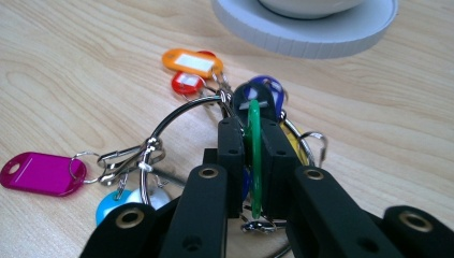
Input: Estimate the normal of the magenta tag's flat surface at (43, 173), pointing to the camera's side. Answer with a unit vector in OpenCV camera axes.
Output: (0.01, -0.50, -0.87)
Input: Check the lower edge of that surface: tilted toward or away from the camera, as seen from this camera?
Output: toward the camera
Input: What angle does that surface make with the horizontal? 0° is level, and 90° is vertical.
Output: 2°
